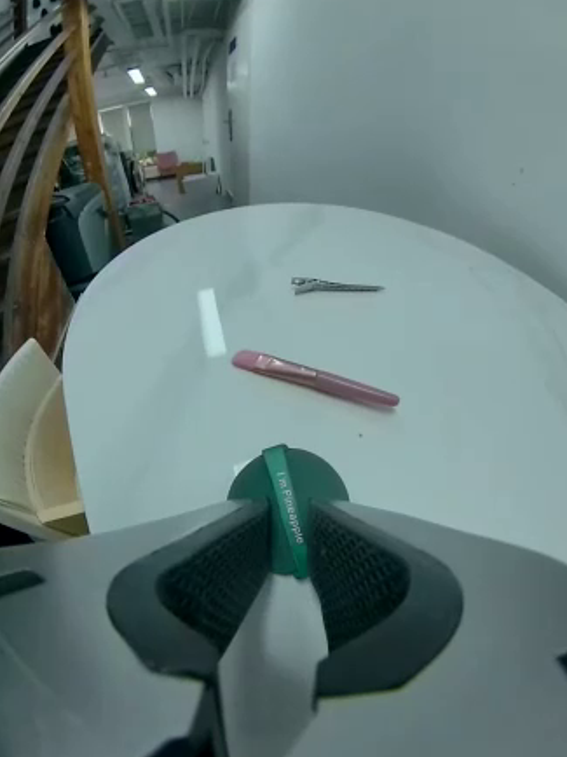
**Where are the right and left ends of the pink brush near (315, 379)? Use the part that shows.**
(398, 405) and (233, 355)

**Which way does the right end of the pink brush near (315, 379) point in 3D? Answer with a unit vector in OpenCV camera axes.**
x=0.92, y=0.29, z=-0.28

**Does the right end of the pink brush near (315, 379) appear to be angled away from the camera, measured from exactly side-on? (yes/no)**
No

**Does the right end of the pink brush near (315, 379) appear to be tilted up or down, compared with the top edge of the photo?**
Down

